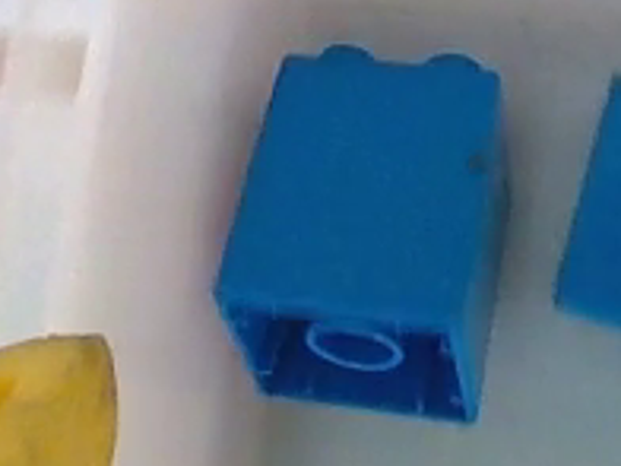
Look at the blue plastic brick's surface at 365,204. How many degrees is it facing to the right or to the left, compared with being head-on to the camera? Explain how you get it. Normal (right, down, forward): x=-0.16, y=-0.24, z=-0.96
Result: 7° left.
